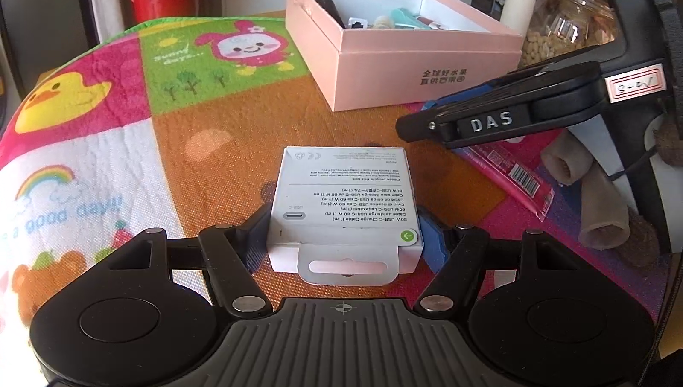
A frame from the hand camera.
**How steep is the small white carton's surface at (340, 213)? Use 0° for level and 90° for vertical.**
9°

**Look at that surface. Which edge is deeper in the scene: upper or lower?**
upper

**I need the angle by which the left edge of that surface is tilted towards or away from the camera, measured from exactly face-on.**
3° away

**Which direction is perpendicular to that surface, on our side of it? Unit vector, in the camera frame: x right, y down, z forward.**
[-0.04, -0.66, -0.75]

